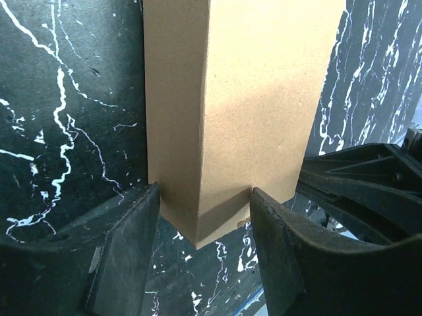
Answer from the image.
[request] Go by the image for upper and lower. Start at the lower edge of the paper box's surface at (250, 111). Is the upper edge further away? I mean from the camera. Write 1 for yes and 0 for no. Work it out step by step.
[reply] Normal (right, down, forward): [0.64, 0.37, -0.67]
Result: 0
